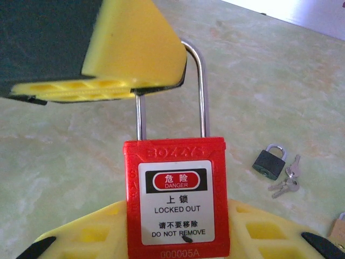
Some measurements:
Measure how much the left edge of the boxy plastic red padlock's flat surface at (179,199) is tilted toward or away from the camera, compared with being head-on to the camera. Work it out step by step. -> Normal (right, down, forward): [0.04, -0.05, -1.00]
Result: 4° toward
